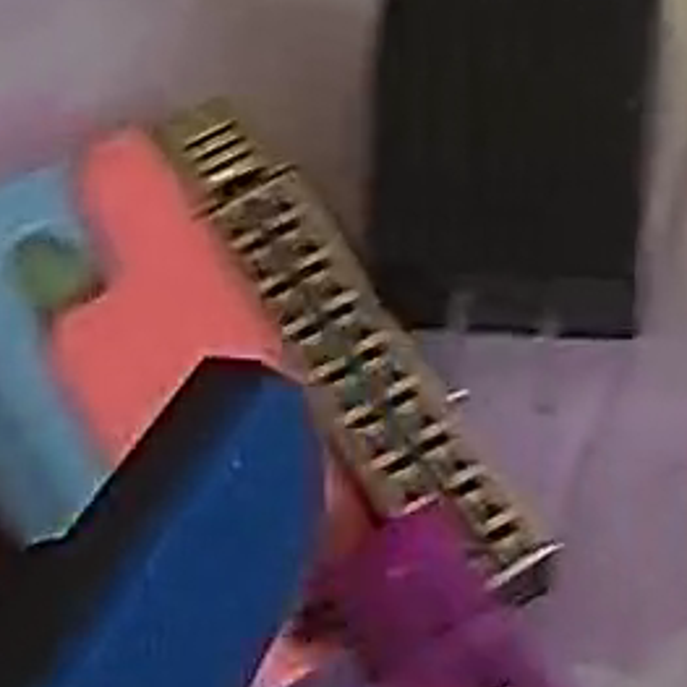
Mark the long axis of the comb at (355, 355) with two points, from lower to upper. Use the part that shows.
(534, 601) and (190, 99)
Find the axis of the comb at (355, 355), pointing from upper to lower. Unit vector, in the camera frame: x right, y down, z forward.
[0.52, 0.77, -0.37]
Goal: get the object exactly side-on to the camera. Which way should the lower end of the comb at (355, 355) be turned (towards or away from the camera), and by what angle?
Turn it away from the camera by 22°.
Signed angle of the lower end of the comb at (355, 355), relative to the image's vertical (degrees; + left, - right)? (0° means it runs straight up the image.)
-34
